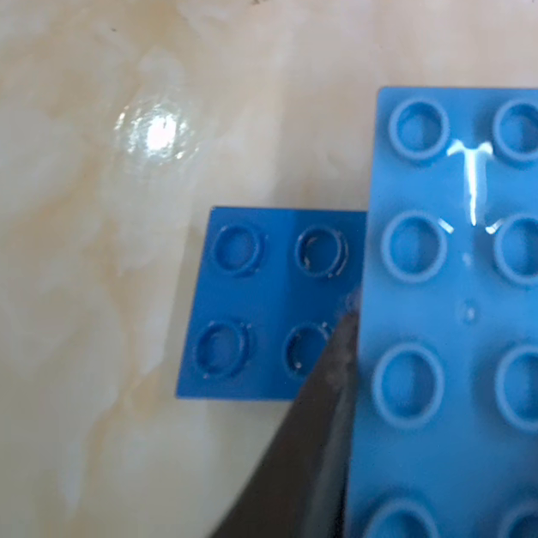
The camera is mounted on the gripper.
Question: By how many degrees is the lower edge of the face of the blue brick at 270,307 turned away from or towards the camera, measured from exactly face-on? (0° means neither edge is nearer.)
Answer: 4 deg away.

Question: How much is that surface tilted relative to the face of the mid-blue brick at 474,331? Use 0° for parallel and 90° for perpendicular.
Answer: 7 deg.

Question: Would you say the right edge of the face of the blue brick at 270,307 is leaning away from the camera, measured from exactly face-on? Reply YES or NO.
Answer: NO

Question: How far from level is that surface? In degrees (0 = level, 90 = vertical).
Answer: 6 deg.

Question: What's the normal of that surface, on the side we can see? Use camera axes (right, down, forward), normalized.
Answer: x=-0.31, y=0.02, z=-0.95

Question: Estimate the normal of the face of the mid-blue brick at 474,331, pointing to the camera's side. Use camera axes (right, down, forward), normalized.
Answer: x=-0.26, y=-0.09, z=-0.96

